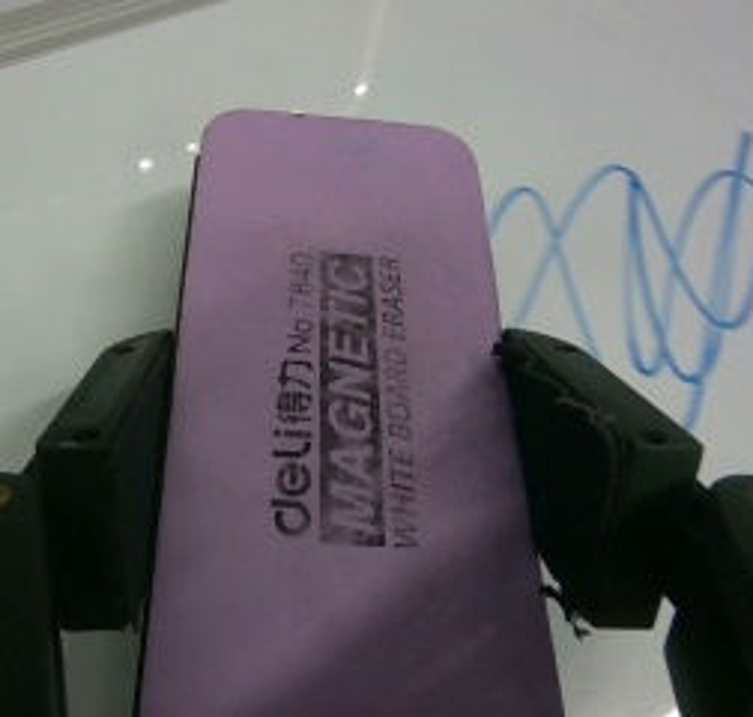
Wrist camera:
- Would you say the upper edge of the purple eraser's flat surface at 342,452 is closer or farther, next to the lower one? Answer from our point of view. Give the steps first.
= Normal (right, down, forward): (0.22, -0.45, -0.87)
Result: farther
